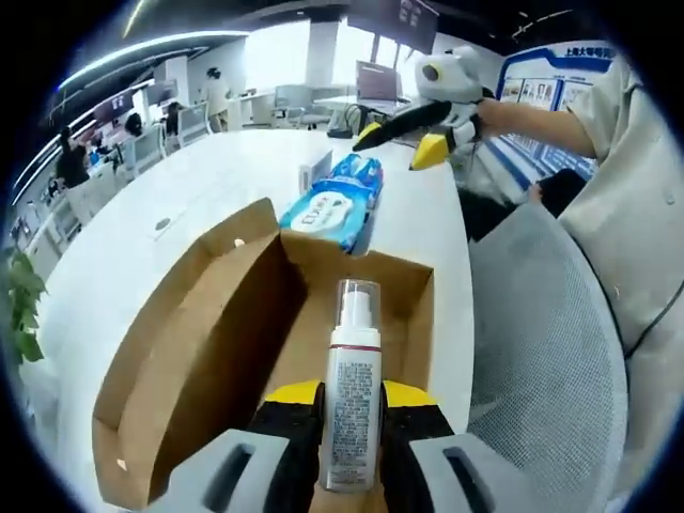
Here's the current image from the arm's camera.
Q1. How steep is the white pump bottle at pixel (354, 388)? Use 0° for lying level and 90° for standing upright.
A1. 5 deg.

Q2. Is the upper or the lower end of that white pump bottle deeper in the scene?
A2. Upper.

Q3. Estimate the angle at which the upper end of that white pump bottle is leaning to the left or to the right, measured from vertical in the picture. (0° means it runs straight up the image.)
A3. 3 deg right.

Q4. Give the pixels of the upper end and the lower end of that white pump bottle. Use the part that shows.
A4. (359, 279) and (347, 493)

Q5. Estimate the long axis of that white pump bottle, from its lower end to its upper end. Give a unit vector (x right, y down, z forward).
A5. [0.08, -0.76, 0.65]

